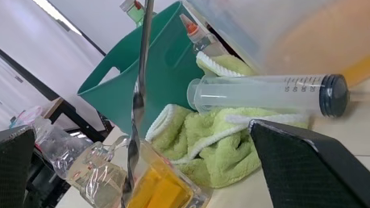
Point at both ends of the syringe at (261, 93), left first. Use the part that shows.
(188, 93) and (349, 92)
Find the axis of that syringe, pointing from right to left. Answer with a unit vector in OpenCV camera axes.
(-0.76, -0.02, 0.64)
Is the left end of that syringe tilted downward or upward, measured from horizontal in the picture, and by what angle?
0 degrees
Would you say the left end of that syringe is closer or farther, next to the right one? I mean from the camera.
farther
